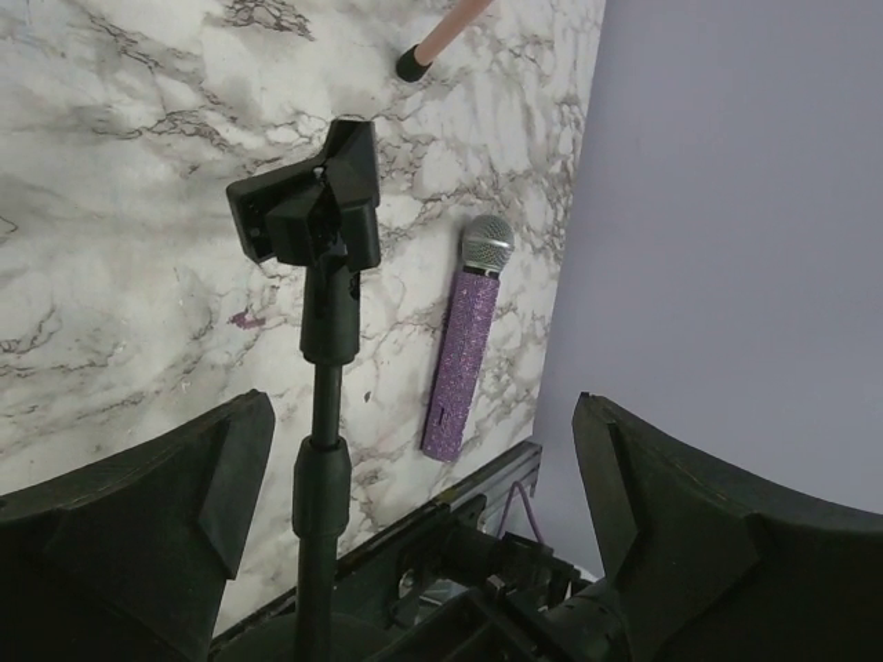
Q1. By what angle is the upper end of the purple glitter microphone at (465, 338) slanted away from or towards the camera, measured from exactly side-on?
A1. Towards the camera by 7 degrees.

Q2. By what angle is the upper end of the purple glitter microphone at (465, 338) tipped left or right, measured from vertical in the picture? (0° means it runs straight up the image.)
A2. Right by 12 degrees.

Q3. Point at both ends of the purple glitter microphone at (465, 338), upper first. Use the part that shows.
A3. (491, 215) and (439, 460)

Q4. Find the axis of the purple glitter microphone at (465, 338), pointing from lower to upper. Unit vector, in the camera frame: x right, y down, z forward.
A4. x=0.20, y=-0.97, z=-0.11

